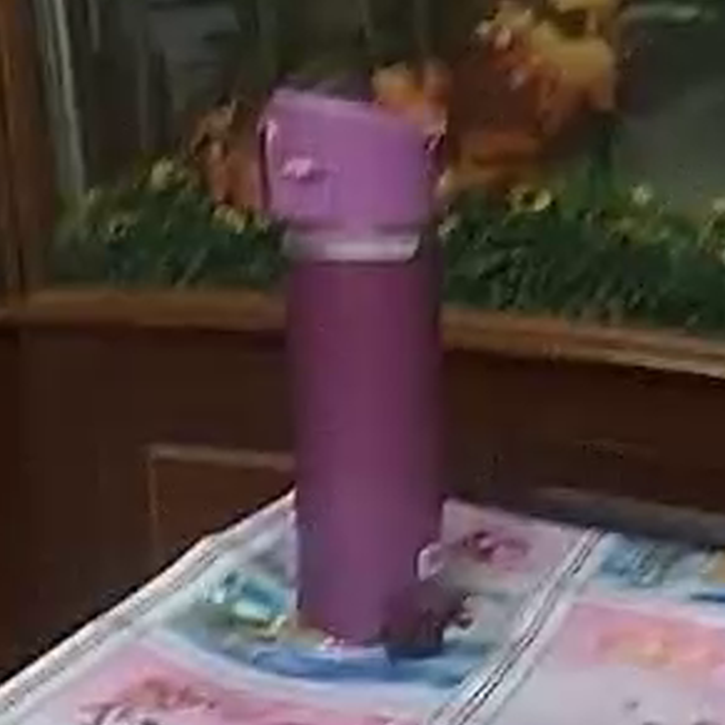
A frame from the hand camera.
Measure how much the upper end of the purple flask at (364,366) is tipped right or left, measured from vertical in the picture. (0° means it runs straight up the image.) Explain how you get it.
Ends: upper (349,90); lower (367,644)
Result: 2° left
